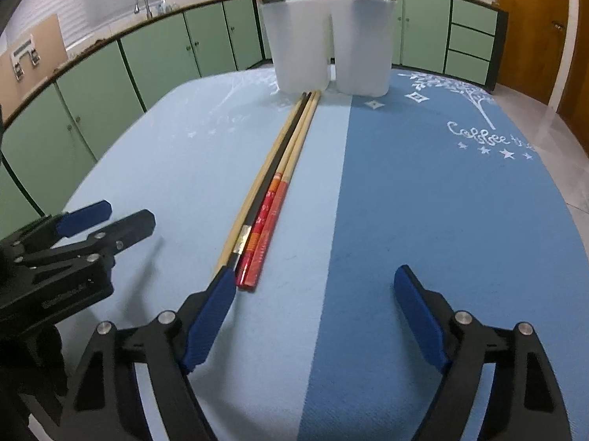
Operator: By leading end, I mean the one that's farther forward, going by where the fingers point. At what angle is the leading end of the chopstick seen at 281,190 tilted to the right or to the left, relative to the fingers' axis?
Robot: 12 degrees to the right
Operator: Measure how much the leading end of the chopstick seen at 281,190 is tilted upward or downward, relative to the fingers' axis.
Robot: 37 degrees upward
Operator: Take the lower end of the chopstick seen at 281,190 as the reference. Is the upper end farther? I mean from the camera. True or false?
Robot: true
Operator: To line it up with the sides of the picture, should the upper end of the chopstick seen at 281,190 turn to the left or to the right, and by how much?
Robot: turn it 20 degrees to the left
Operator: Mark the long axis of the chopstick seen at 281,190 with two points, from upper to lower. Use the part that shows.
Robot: 319,91 and 248,290
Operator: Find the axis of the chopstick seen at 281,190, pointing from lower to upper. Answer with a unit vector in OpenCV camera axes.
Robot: x=0.22, y=-0.80, z=0.55
